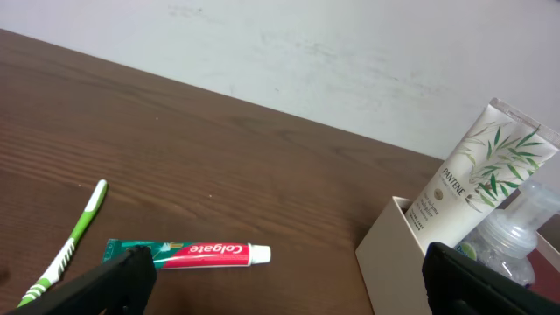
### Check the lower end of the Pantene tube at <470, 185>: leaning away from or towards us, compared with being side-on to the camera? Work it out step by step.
Ends: lower <417, 245>; upper <532, 115>
Axis, upper to lower (right, down, forward): x=-0.38, y=0.81, z=0.45
Result: Away from us

